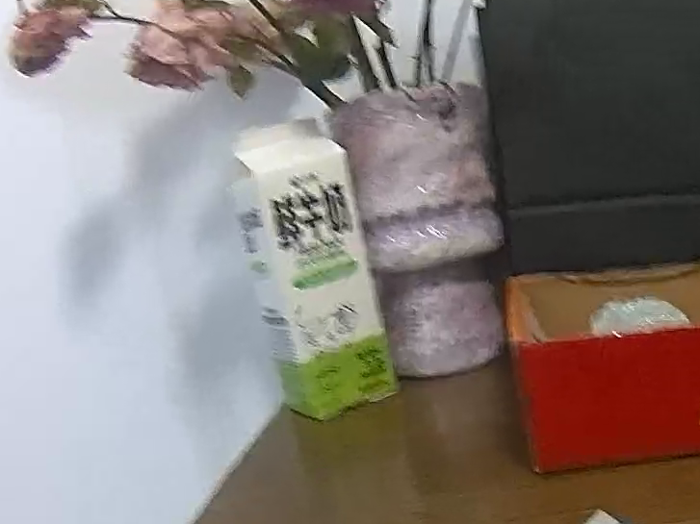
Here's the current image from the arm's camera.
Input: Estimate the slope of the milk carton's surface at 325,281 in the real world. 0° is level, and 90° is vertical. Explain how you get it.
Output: Normal (right, down, forward): (0.39, -0.04, -0.92)
Up: (-0.22, -0.97, -0.08)
Result: 89°.
